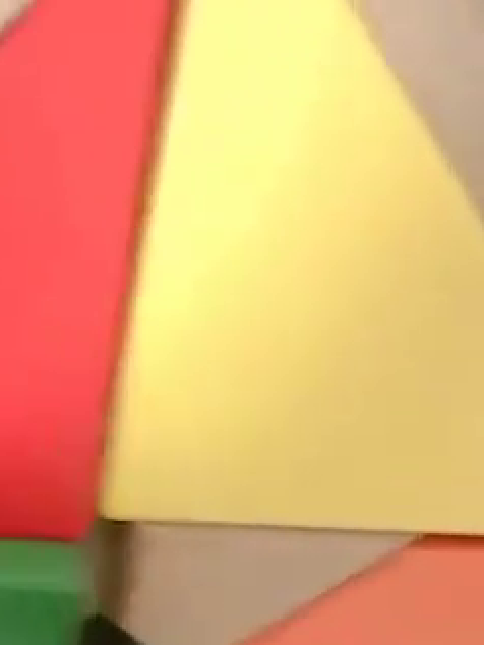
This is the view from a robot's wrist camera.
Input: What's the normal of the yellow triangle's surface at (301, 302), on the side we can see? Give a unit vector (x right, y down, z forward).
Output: [0.33, 0.31, -0.89]
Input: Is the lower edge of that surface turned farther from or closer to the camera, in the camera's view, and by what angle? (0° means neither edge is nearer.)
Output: Farther from the camera by 19 degrees
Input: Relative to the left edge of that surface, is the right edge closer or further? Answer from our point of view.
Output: Further
